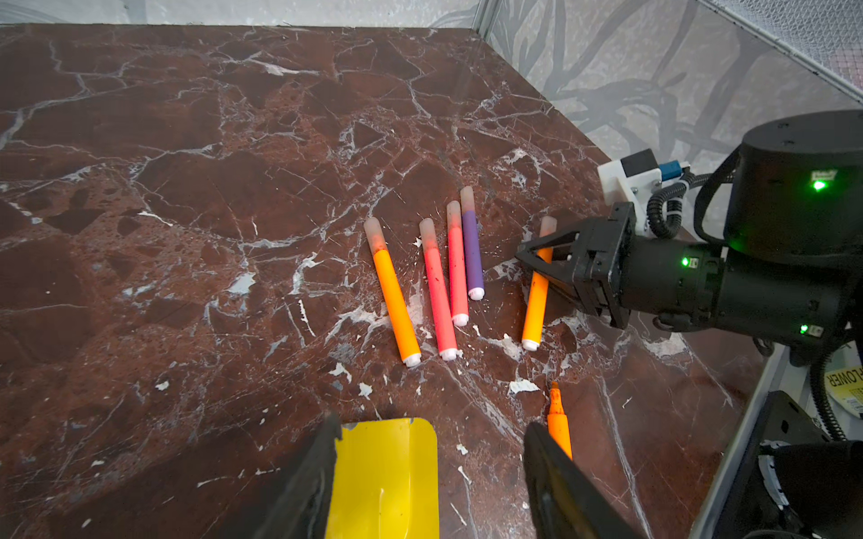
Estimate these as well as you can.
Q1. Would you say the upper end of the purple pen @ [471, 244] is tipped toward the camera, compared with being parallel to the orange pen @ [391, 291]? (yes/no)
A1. no

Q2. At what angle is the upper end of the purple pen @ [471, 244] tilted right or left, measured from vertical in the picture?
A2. 6 degrees left

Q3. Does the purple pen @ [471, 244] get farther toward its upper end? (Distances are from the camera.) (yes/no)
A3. yes

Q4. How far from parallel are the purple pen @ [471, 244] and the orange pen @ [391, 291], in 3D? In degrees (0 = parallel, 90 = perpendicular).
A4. 21 degrees

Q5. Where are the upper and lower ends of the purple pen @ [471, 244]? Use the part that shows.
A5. [465, 186] and [476, 300]

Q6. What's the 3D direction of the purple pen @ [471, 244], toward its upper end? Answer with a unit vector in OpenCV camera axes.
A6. (-0.01, -0.83, 0.56)

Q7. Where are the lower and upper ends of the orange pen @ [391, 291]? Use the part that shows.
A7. [414, 366] and [369, 218]

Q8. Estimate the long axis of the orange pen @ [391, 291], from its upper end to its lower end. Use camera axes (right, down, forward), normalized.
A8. (0.34, 0.84, -0.43)

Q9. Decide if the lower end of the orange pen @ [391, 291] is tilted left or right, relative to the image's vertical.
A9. right

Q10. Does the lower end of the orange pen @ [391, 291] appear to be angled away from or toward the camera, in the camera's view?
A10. toward

